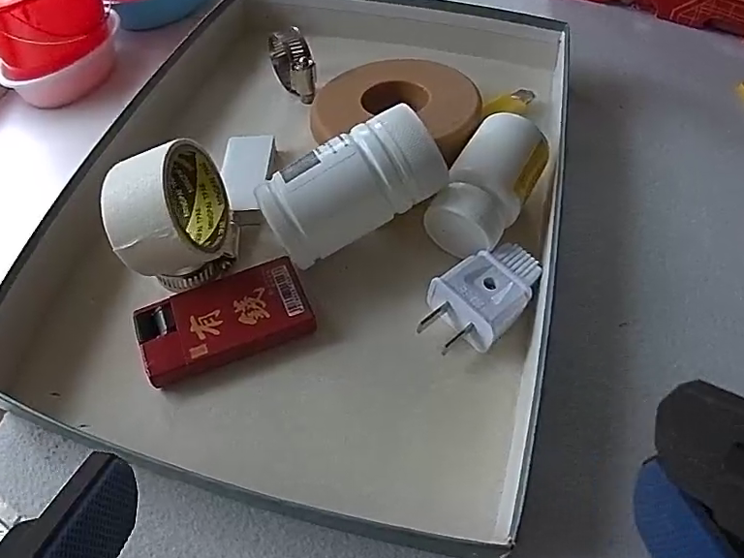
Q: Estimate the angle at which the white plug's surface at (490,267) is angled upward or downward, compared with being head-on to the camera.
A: upward by 39 degrees
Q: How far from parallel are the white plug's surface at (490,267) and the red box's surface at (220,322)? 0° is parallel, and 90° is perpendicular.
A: 8 degrees
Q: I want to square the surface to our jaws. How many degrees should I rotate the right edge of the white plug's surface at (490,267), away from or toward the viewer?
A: turn it toward the viewer by 7 degrees
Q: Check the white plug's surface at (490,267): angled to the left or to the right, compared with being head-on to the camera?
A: to the right
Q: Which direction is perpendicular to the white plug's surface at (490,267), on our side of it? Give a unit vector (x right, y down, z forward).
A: x=0.12, y=-0.59, z=-0.80
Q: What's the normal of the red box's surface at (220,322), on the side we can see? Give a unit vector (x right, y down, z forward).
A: x=-0.01, y=-0.56, z=-0.83
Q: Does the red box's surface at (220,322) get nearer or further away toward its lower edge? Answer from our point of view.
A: nearer
